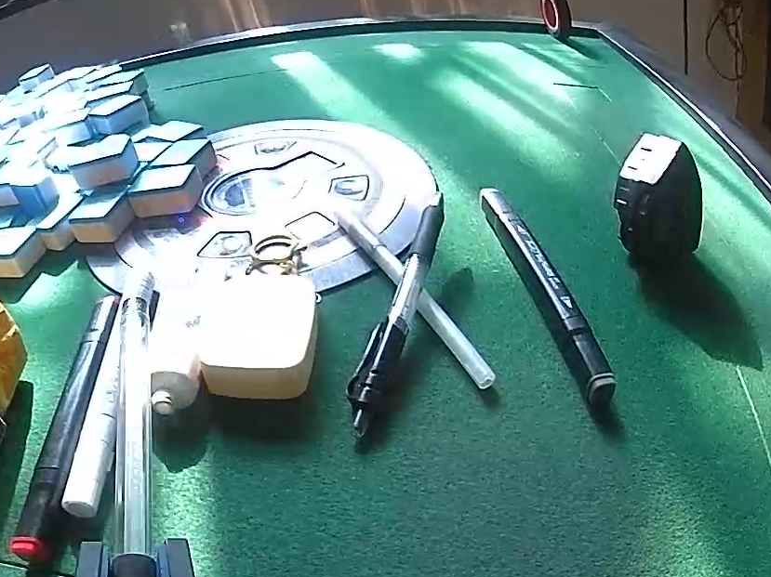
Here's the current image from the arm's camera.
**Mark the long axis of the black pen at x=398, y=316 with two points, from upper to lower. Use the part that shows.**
x=440, y=197 and x=349, y=433

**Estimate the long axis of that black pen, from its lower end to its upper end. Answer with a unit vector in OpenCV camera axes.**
[0.31, -0.70, 0.64]

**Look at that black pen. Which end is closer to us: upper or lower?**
lower

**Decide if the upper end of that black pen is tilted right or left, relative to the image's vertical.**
right

